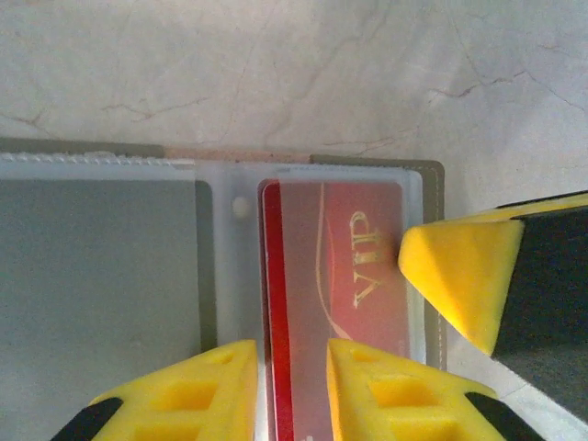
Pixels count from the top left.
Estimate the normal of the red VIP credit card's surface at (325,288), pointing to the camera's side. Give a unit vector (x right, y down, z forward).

x=0.46, y=0.07, z=-0.89

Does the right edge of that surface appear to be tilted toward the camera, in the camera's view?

No.

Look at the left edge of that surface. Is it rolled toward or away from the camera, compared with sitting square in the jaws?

Toward the camera.

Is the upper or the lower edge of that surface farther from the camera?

The lower edge.

